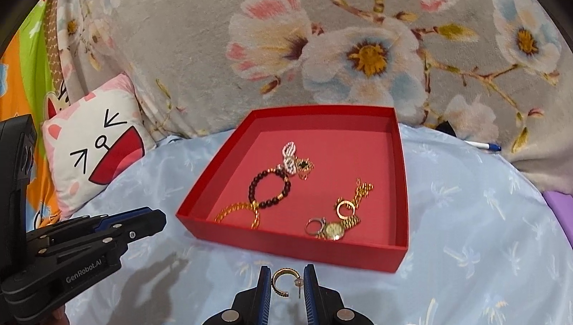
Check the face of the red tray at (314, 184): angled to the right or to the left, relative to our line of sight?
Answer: left
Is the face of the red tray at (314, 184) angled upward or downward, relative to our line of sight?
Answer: up
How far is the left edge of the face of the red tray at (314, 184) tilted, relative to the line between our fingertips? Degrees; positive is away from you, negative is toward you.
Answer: 12
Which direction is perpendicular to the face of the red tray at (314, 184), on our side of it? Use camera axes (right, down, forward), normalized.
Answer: [-0.21, -0.76, -0.62]
